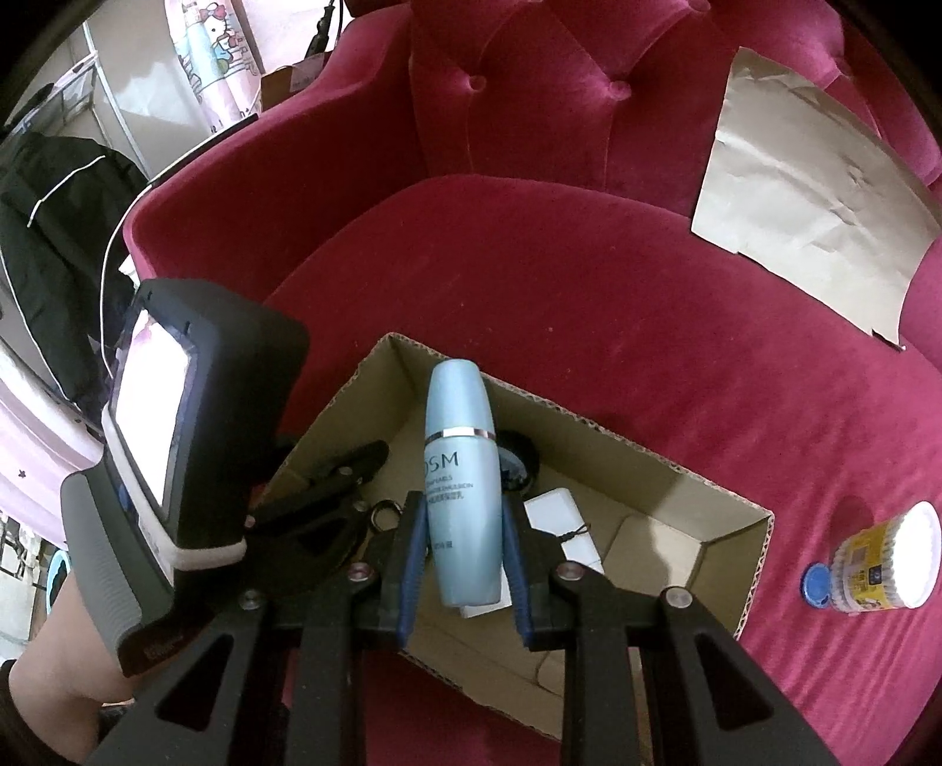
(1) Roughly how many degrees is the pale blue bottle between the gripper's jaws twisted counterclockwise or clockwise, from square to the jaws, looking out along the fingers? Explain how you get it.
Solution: Ends: upper (458, 359); lower (468, 606)
Axis, lower to upper (right, down, forward): x=-0.04, y=-0.93, z=0.37
Fingers: x=-0.02, y=-0.19, z=0.98
Result: 3 degrees counterclockwise
